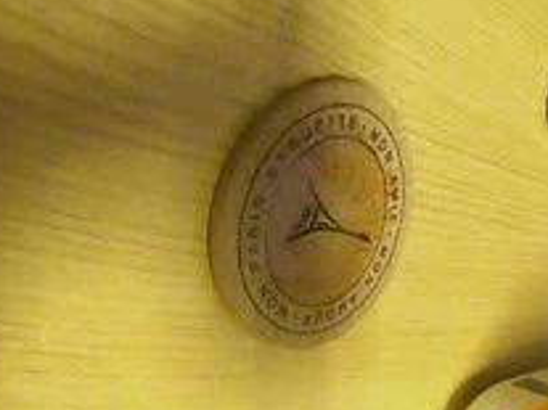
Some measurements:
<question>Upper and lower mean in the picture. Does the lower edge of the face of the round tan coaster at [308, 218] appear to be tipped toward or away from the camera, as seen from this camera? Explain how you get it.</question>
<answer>Normal (right, down, forward): [0.71, 0.18, -0.68]
Result: Away from the camera</answer>
